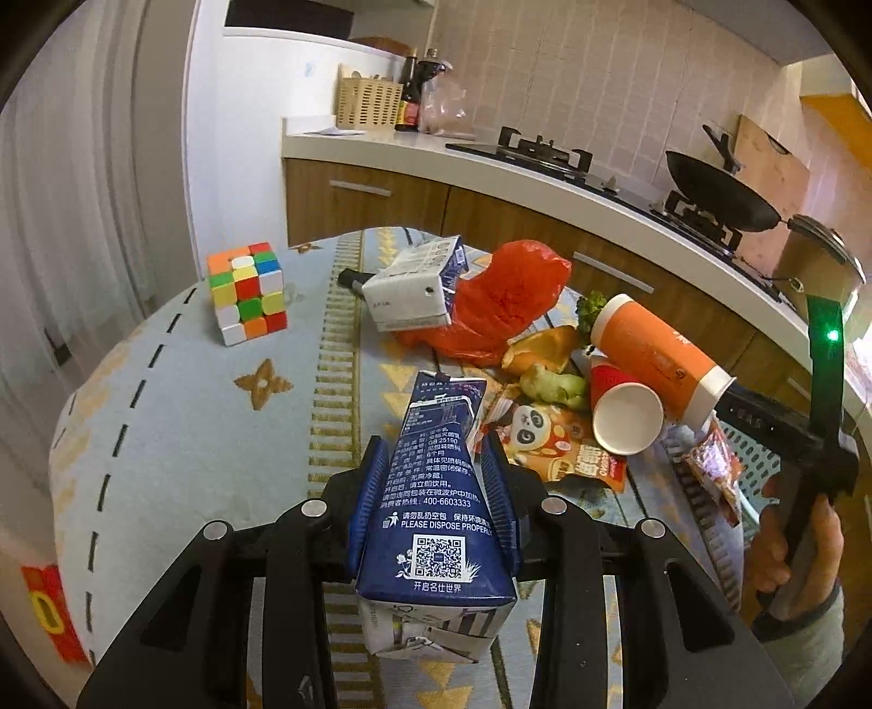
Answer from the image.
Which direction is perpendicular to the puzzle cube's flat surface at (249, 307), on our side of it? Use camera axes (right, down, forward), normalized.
x=0.56, y=0.63, z=-0.54
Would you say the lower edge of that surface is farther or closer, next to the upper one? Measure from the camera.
farther
